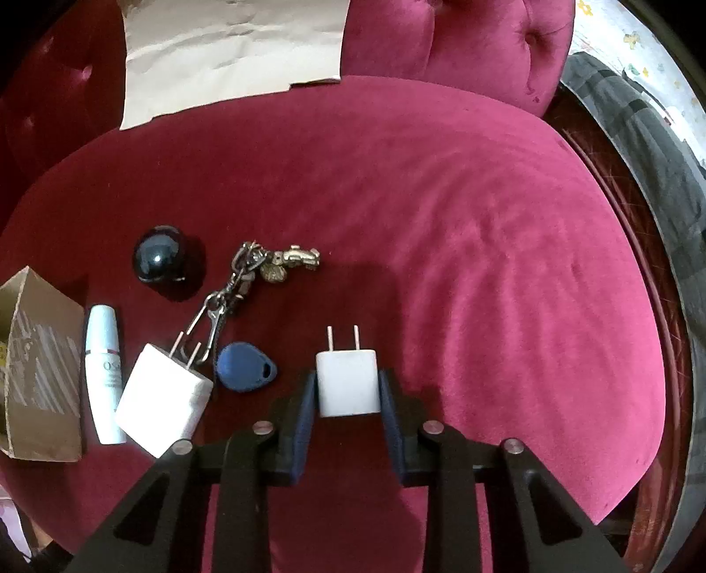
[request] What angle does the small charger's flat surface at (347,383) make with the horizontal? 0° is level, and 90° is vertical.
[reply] 2 degrees
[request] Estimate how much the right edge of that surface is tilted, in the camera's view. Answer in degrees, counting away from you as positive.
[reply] 4
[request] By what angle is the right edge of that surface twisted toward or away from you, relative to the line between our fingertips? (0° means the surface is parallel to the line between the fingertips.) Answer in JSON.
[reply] {"direction": "away", "degrees": 4}
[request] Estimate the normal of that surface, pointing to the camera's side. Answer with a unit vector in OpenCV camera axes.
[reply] [0.09, -0.42, -0.90]
